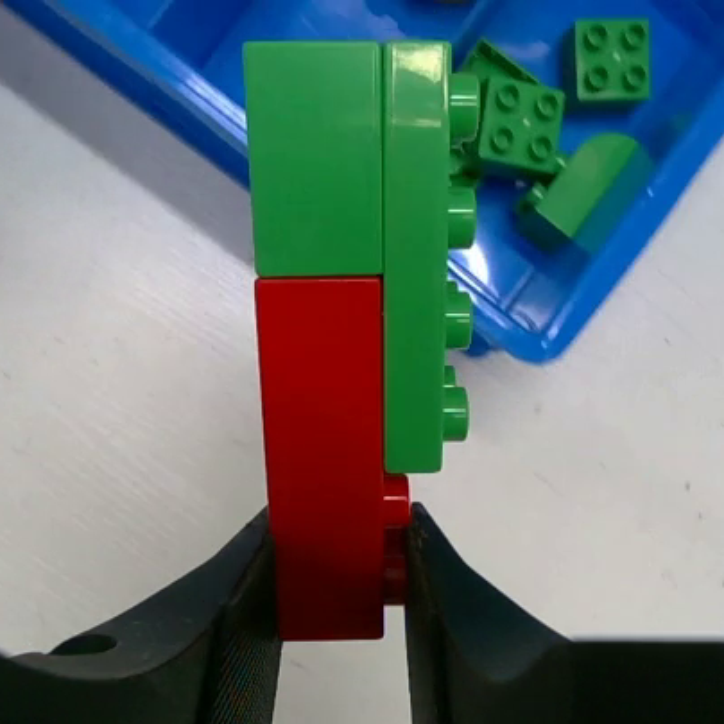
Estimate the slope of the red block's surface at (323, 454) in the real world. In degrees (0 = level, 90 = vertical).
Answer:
15°
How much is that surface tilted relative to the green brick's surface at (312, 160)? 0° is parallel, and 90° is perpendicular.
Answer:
2°
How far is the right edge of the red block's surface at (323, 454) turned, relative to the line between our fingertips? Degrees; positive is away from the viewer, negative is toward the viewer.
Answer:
1
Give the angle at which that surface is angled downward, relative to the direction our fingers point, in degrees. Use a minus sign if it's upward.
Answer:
-32
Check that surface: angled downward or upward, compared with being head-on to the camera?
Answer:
Downward
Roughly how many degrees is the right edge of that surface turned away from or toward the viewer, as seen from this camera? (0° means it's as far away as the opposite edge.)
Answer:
Toward the viewer by 4°
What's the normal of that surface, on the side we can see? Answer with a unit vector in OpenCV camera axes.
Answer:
x=-0.01, y=0.21, z=-0.98
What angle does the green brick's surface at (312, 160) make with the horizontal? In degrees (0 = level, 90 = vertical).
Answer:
14°
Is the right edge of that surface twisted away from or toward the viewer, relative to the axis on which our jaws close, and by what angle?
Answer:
Away from the viewer by 3°
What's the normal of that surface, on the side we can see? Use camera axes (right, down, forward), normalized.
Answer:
x=0.02, y=0.21, z=-0.98
